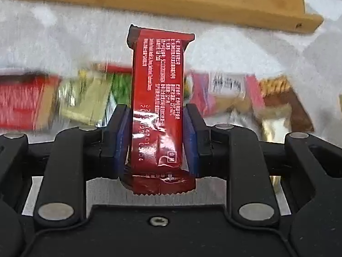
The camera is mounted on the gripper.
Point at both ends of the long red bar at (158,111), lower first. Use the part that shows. (157,194) and (159,28)
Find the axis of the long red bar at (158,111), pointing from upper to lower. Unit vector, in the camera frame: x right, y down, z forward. [0.01, 0.93, -0.38]
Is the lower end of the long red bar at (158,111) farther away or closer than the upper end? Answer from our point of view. closer
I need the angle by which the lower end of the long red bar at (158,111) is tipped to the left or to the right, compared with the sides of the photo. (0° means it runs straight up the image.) left by 1°
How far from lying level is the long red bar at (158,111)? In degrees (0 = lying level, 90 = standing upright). 8°
